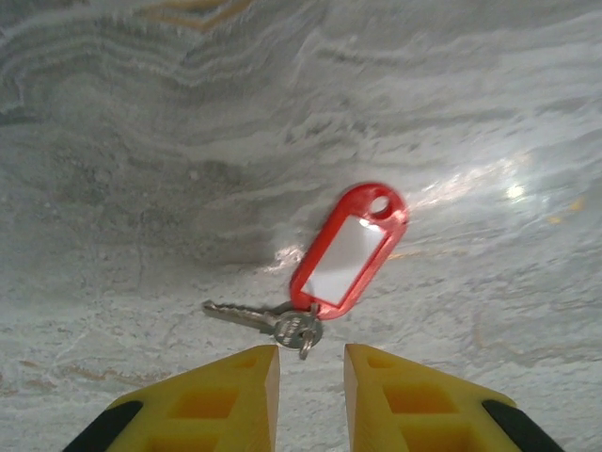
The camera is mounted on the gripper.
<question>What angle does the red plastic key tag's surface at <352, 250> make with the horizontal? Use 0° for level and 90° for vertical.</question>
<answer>2 deg</answer>
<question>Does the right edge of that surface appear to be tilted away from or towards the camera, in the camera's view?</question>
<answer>away</answer>
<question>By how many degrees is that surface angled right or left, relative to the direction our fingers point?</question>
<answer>8 deg right</answer>
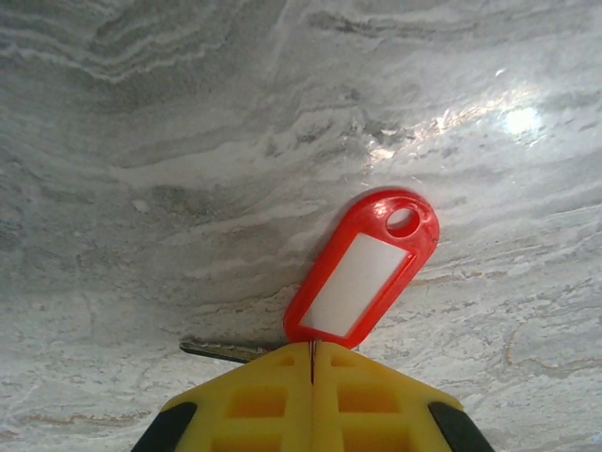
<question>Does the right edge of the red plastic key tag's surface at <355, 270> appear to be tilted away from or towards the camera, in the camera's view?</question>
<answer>away</answer>
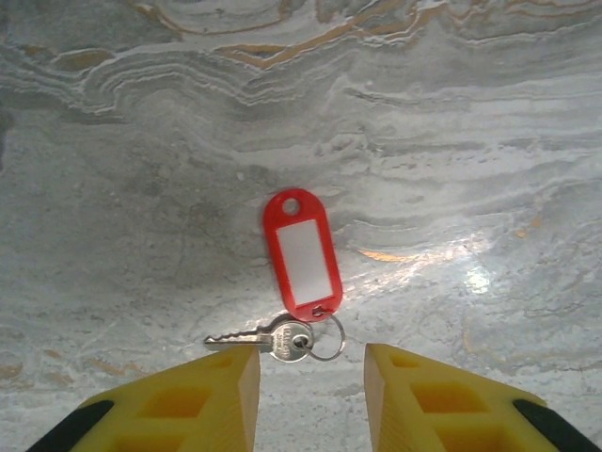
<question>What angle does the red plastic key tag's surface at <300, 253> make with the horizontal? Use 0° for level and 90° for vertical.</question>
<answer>0 deg</answer>
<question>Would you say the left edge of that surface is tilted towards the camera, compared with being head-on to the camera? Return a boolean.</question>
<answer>true</answer>
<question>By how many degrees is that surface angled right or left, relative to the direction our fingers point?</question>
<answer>10 deg right</answer>
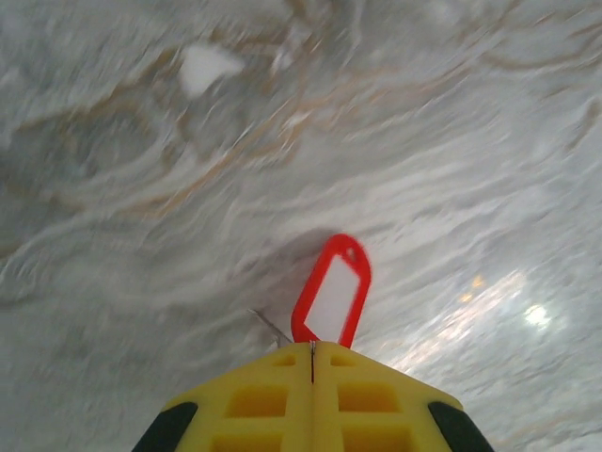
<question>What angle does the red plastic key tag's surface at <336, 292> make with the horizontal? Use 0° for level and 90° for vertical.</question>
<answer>24 deg</answer>
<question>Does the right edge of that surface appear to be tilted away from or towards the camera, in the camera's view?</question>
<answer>away</answer>
